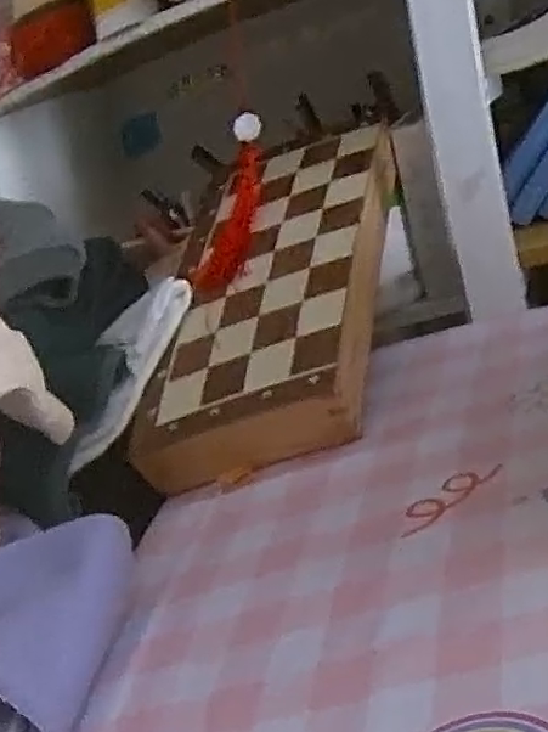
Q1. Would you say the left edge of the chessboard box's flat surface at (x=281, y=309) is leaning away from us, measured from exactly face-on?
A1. yes

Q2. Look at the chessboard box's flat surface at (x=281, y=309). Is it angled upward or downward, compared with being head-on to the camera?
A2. up

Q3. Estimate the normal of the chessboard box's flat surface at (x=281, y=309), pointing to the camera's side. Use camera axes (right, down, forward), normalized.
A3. [-0.44, -0.65, -0.62]

